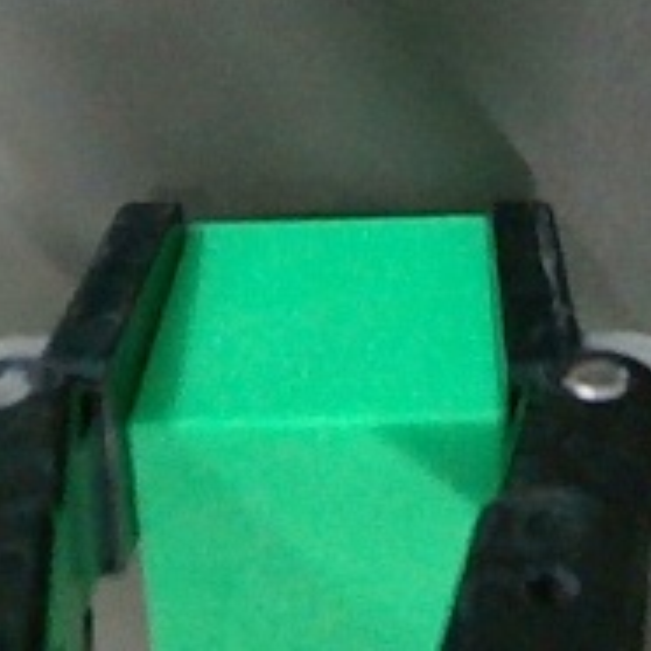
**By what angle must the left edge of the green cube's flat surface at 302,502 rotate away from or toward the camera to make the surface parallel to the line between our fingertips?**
turn it toward the camera by 1°

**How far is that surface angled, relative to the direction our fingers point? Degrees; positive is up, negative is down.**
-11

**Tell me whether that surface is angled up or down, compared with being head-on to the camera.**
down

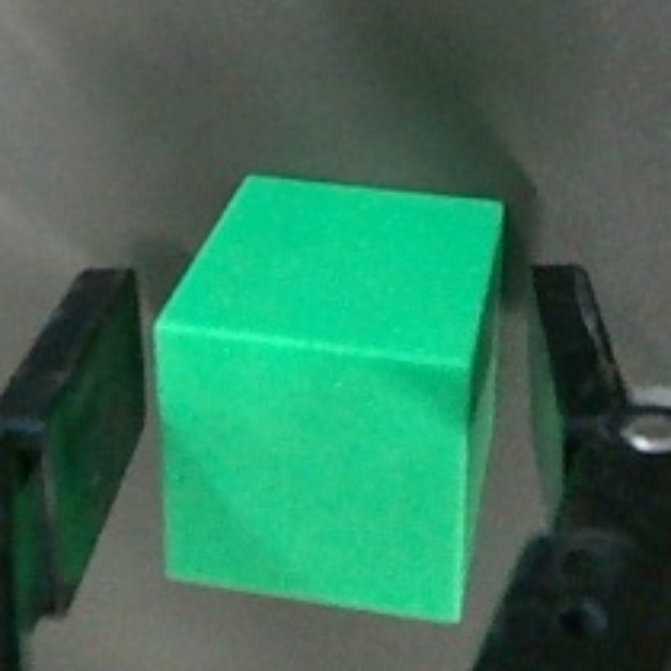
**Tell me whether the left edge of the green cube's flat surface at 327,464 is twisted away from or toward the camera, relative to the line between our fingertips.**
away from the camera

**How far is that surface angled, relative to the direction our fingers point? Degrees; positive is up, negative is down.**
-9

